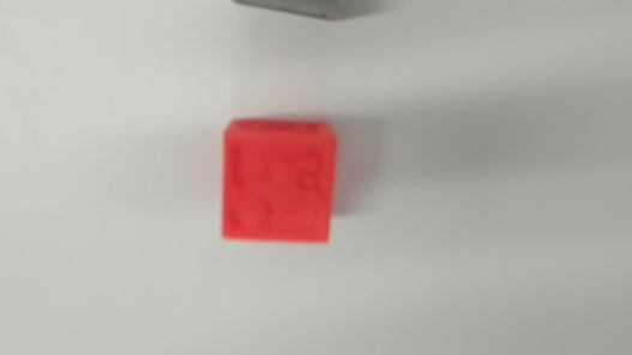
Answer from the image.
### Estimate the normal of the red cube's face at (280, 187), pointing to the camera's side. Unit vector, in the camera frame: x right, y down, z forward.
x=0.07, y=0.12, z=-0.99

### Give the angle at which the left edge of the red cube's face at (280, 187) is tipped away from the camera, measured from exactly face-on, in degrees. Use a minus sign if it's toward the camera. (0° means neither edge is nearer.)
-1

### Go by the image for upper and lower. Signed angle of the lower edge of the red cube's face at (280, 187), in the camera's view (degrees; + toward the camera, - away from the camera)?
-8

